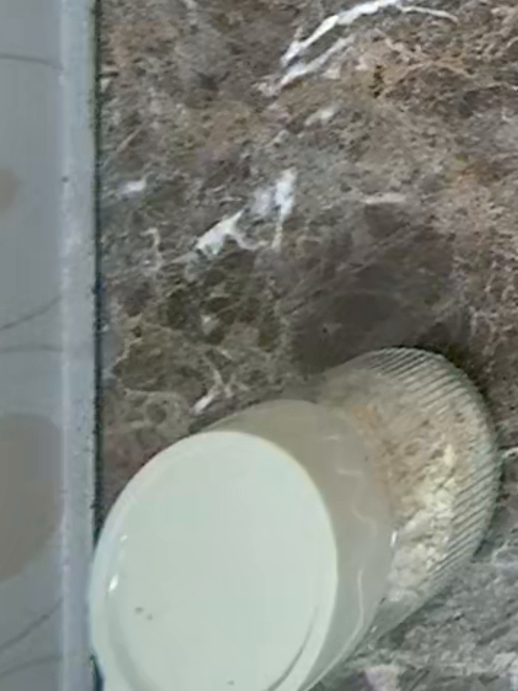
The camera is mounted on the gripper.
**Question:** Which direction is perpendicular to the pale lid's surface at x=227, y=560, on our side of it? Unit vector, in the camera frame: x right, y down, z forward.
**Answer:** [-0.68, 0.22, -0.69]

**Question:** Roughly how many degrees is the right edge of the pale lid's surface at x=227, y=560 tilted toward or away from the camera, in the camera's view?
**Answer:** Toward by 45 deg

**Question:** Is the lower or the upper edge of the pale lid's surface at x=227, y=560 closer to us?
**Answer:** Upper

